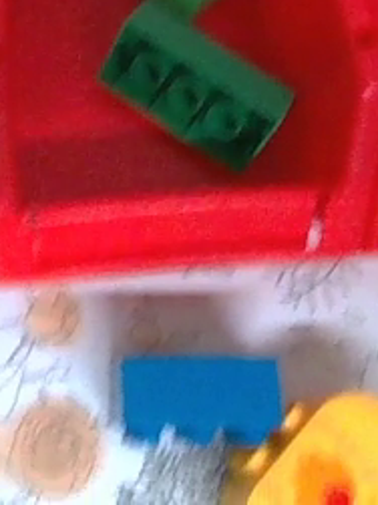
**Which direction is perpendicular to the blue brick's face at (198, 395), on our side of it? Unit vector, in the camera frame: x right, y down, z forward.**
x=0.21, y=-0.17, z=-0.96

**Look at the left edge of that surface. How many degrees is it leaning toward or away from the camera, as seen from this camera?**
12° toward.

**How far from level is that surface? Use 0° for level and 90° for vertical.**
1°.

